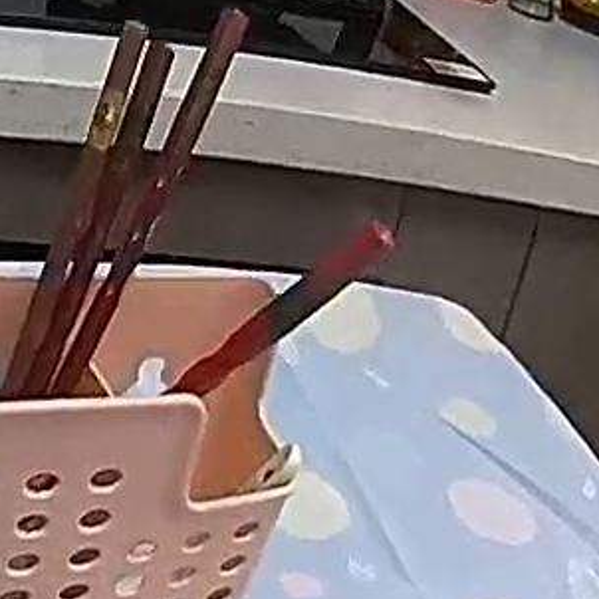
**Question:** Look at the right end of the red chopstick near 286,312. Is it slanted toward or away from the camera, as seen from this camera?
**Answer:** Toward

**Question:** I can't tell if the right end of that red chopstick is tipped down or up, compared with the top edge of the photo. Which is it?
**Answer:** Up

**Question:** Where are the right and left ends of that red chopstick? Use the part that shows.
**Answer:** 392,228 and 178,396

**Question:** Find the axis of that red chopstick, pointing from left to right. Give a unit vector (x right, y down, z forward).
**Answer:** [0.74, -0.56, -0.38]

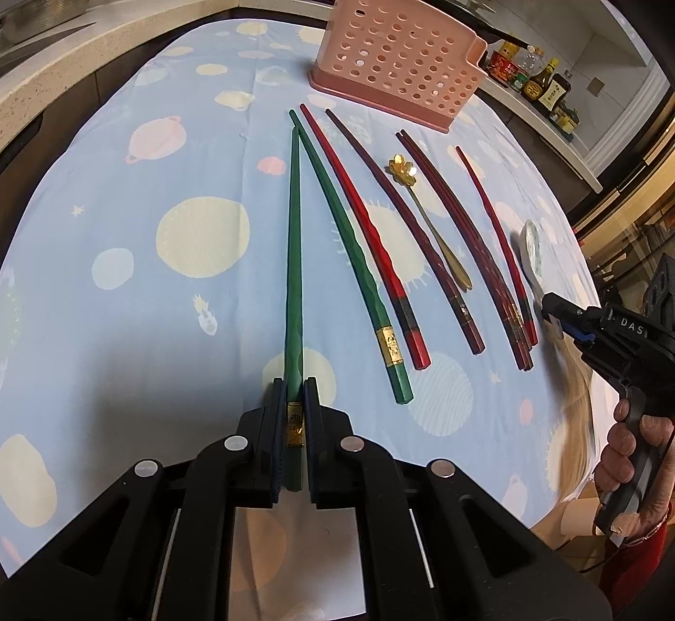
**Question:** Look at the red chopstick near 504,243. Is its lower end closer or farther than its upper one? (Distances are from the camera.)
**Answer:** Closer

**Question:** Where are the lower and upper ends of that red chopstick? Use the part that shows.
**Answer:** 533,346 and 456,146

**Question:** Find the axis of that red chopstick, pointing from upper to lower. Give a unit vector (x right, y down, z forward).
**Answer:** [0.04, 0.92, -0.39]

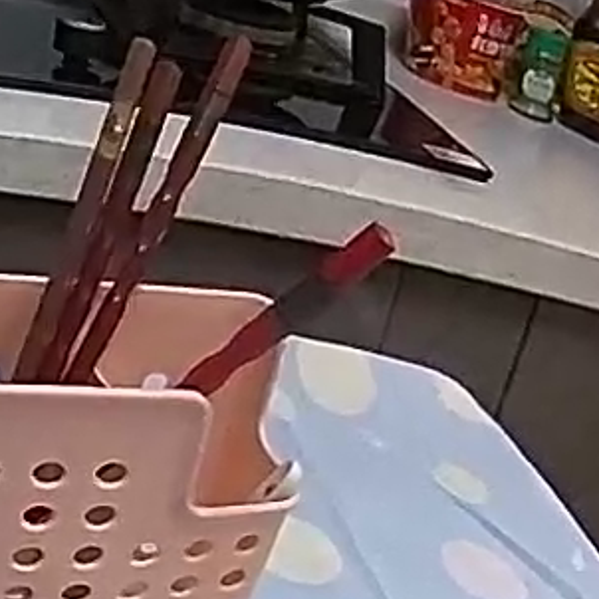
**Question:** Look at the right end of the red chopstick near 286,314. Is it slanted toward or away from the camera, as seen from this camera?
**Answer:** Toward

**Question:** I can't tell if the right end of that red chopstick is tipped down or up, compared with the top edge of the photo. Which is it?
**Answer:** Up

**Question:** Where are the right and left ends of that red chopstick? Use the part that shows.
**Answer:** 388,232 and 181,396

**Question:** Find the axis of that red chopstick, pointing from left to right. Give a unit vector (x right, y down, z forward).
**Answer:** [0.74, -0.57, -0.36]

